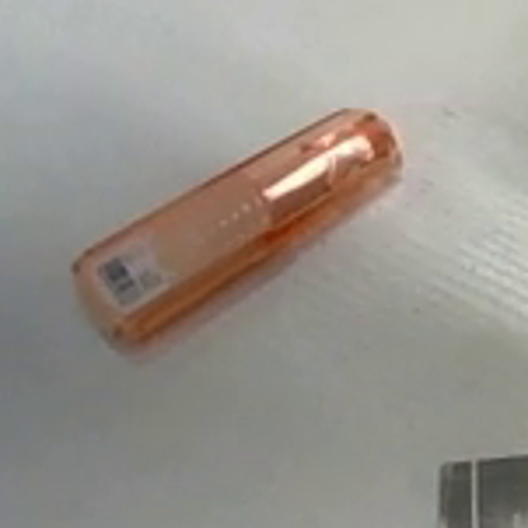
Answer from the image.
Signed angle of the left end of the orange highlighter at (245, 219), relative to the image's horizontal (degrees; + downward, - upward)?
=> 30
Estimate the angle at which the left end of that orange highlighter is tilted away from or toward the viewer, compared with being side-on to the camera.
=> Toward the viewer by 3 degrees
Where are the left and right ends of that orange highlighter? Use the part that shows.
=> (86, 309) and (394, 134)
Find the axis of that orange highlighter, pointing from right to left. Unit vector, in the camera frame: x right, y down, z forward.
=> x=-0.85, y=0.53, z=-0.05
